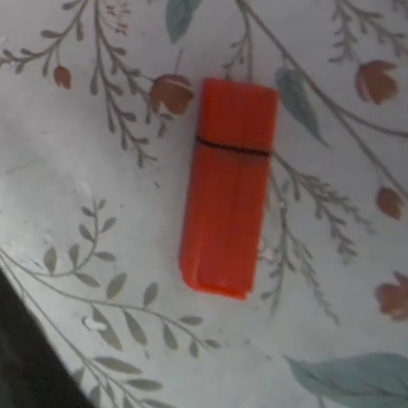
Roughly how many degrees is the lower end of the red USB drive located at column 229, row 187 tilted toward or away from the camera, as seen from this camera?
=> 13 degrees away from the camera
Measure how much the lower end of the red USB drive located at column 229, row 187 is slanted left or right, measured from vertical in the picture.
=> 8 degrees left
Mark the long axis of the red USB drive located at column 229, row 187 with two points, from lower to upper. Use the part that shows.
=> column 214, row 297 and column 243, row 82
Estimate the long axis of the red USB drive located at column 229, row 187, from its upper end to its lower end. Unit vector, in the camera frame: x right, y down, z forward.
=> x=-0.21, y=0.94, z=0.26
